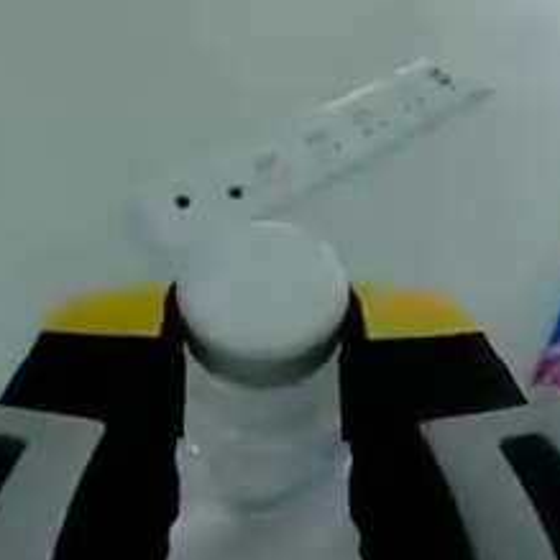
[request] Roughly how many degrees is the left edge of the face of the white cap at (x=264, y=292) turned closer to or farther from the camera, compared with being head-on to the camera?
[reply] 1° farther from the camera
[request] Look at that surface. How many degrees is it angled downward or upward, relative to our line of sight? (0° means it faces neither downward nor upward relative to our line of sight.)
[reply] 35° upward
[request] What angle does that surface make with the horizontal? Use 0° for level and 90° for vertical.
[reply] 9°
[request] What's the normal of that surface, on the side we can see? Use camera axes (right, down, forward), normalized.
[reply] [0.01, -0.59, -0.80]
